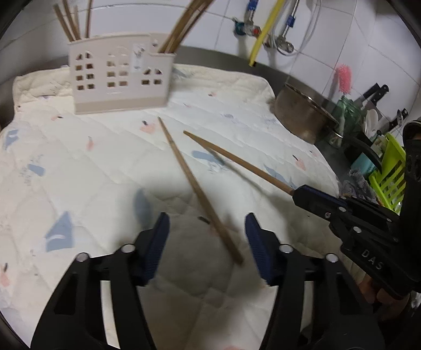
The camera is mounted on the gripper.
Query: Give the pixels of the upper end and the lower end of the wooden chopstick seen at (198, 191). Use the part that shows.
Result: (158, 117) and (241, 264)
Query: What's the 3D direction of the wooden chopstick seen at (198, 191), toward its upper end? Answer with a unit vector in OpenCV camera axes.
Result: [-0.48, -0.73, 0.48]
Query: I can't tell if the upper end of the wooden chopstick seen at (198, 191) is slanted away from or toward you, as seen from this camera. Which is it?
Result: away
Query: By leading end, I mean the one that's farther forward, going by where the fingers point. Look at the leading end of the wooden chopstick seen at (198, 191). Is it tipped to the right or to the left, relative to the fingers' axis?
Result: left
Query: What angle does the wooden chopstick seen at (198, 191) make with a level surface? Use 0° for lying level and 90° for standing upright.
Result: 1 deg
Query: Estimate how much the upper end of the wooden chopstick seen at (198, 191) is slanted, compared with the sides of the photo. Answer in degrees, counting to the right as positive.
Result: -30
